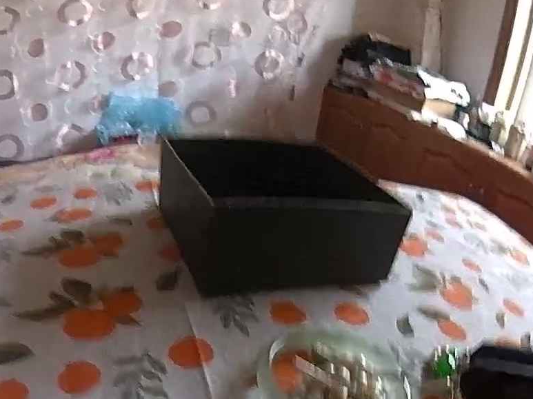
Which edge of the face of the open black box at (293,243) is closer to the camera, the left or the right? left
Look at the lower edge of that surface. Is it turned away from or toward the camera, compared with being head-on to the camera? away
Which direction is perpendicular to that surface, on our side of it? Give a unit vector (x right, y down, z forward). [0.38, 0.42, -0.83]
